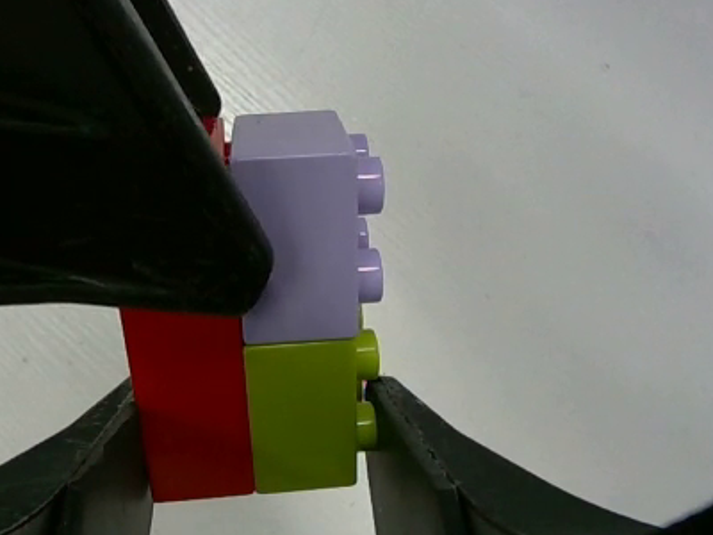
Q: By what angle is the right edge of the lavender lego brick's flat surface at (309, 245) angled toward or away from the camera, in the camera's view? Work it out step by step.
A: Normal (right, down, forward): [0.16, 0.39, -0.91]
Result: 6 degrees away
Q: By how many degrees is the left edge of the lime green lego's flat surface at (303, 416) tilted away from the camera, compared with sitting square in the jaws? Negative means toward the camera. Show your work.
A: Normal (right, down, forward): [0.18, 0.41, -0.90]
Line between the fingertips: [0.99, -0.01, 0.12]
Result: -4
